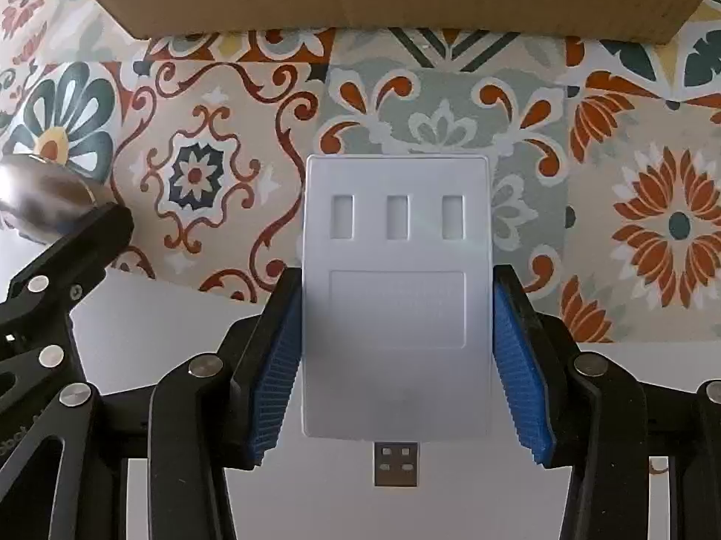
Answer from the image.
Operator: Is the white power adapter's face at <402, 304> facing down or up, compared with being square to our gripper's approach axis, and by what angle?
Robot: 29° up.
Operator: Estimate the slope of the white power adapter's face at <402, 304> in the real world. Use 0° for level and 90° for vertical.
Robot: 5°.
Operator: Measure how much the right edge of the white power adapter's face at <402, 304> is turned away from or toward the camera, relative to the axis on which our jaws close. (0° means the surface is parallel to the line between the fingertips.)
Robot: 2° toward the camera.
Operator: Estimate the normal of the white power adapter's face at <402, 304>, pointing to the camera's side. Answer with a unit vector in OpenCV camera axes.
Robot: (-0.10, -0.01, -0.99)
